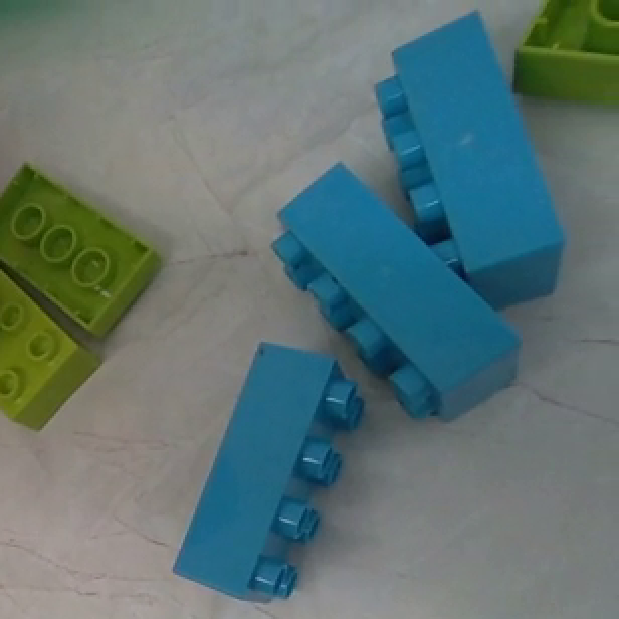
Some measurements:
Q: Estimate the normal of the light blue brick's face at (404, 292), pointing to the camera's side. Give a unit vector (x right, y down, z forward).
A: x=-0.15, y=-0.36, z=-0.92
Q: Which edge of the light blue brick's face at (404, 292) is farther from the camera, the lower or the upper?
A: Upper
